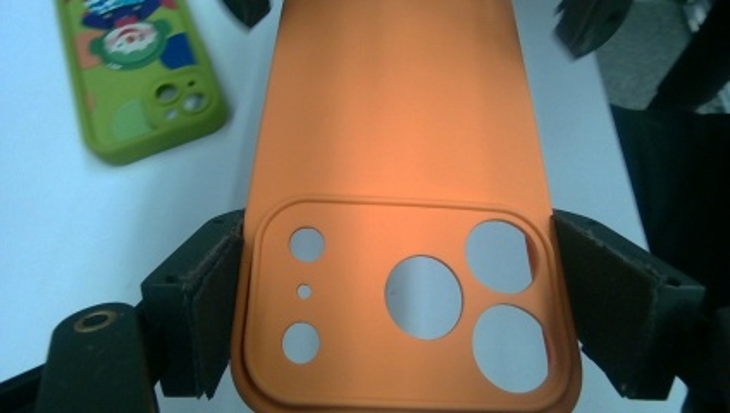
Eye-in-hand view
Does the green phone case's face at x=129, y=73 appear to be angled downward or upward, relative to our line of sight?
Up.
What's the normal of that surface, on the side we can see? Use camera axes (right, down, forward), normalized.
x=0.01, y=-0.40, z=-0.92
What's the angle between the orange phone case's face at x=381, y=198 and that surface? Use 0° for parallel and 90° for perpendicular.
3°.
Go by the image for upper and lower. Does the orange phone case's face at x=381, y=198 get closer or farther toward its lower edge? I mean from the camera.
Closer.
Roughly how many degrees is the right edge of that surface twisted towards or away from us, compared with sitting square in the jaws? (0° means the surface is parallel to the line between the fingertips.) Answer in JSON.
{"direction": "away", "degrees": 3}
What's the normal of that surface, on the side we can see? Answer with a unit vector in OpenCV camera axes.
x=0.05, y=-0.36, z=-0.93
